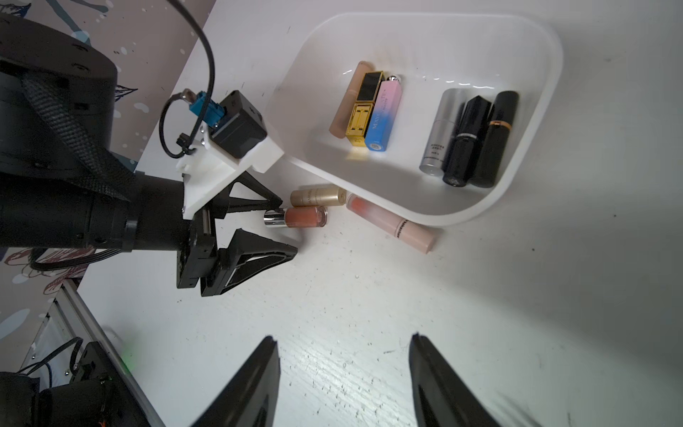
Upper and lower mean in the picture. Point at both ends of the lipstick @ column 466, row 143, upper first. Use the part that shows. column 480, row 96 and column 453, row 186
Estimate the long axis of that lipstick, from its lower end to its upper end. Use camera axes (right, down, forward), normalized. [0.34, -0.94, 0.08]
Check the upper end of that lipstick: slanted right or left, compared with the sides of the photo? Right.
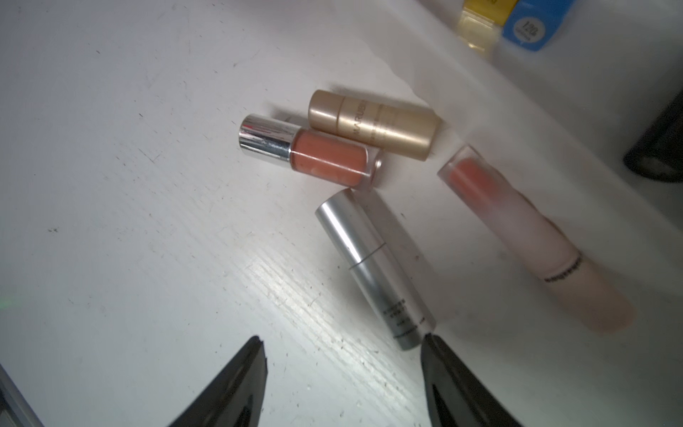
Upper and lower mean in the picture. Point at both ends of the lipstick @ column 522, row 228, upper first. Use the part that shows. column 452, row 157 and column 622, row 328
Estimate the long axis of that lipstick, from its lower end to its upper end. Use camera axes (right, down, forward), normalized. [-0.66, -0.73, 0.17]
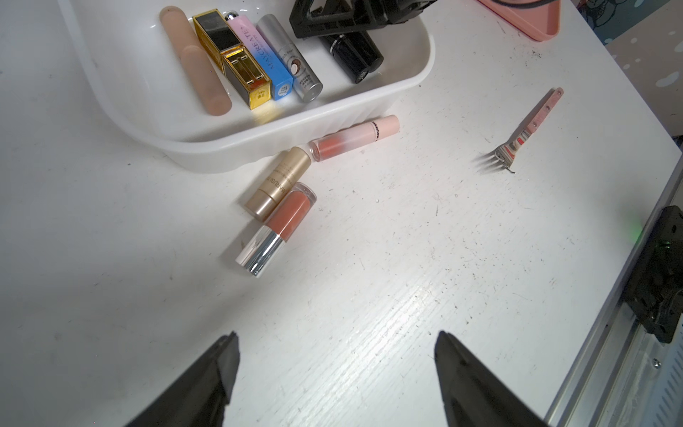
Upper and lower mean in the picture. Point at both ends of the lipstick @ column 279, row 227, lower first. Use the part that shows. column 247, row 270 and column 308, row 187
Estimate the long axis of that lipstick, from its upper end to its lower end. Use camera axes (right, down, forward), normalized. [-0.52, 0.77, -0.37]
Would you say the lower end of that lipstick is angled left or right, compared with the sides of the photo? Left.
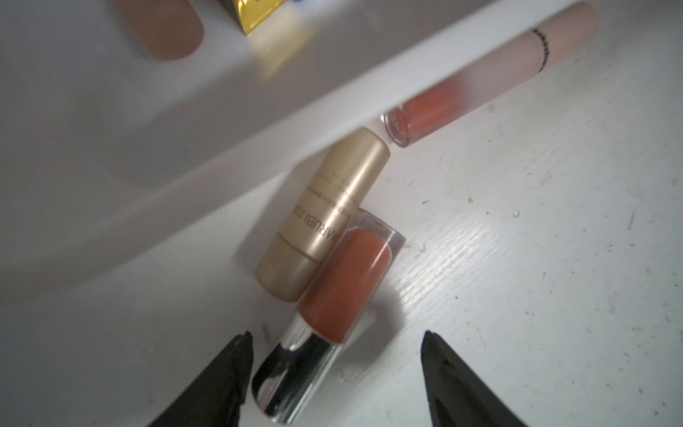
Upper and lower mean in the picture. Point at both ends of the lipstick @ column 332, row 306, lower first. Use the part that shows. column 267, row 417 and column 382, row 221
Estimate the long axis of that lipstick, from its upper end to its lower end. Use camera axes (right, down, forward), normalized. [-0.54, 0.84, -0.07]
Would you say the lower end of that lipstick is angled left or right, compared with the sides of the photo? Left.
